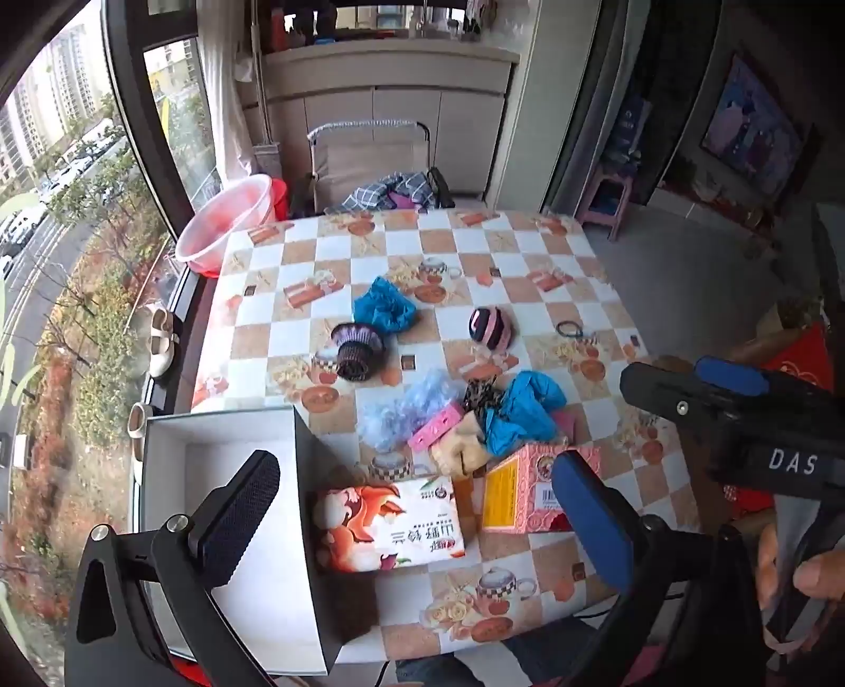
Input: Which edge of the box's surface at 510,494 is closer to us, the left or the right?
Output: Right.
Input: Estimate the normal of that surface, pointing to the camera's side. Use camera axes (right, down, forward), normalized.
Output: (-0.99, -0.11, -0.03)
